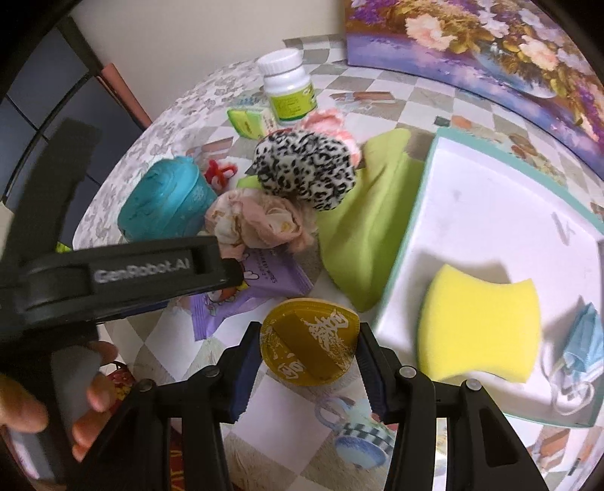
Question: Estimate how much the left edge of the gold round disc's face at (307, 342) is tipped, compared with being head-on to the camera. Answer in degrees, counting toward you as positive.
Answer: 0

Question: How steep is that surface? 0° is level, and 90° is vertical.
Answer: 37°

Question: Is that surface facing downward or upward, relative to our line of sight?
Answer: down

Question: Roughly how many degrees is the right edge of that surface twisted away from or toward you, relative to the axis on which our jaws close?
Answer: toward by 1°

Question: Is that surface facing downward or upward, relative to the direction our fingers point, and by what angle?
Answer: 0°

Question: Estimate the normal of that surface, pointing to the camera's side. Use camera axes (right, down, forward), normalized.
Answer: (-0.02, 0.16, -0.99)

